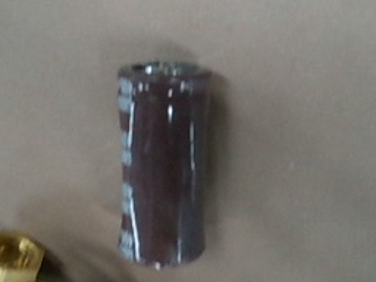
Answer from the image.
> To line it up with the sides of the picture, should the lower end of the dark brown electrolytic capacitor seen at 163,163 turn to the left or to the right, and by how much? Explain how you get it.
Ends: lower 162,266; upper 164,62
Result: 0°
